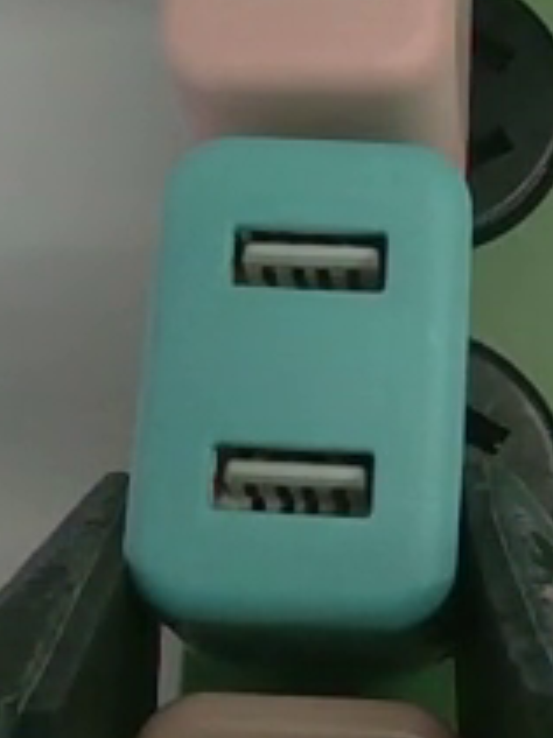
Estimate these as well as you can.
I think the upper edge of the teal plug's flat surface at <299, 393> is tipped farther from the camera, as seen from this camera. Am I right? Yes.
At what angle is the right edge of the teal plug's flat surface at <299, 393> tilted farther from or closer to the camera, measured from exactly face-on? 3° closer.
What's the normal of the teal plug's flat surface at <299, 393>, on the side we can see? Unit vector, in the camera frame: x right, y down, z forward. x=-0.07, y=-0.27, z=-0.96
